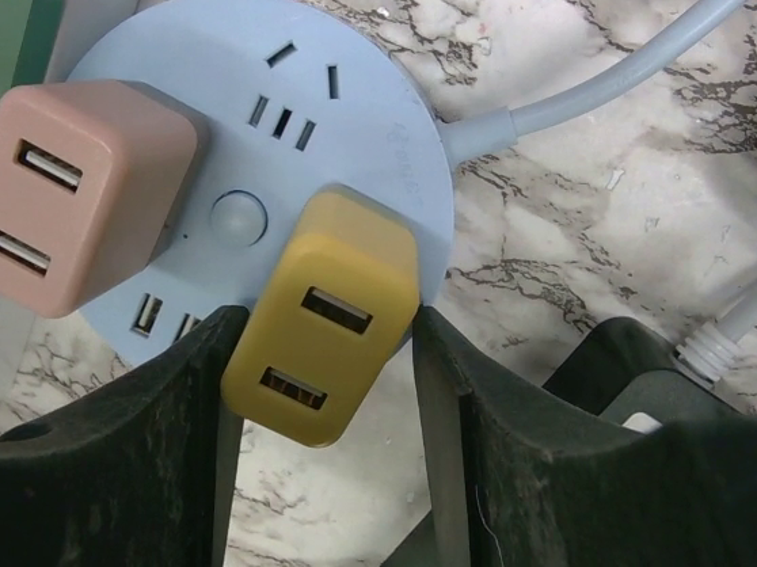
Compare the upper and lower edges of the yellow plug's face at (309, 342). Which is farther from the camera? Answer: lower
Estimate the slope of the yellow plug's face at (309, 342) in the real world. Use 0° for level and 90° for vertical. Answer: 5°
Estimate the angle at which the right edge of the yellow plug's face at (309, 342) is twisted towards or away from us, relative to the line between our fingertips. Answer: towards by 2°
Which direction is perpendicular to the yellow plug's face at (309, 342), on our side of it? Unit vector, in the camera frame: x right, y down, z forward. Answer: (0.00, 0.41, -0.91)
